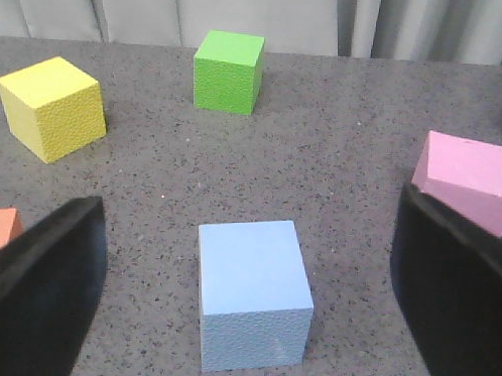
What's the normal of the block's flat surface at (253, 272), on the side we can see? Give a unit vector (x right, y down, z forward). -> (0.06, -0.72, -0.70)
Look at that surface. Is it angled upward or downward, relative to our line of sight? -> Up
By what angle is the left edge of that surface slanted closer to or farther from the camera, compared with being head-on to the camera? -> 5° closer
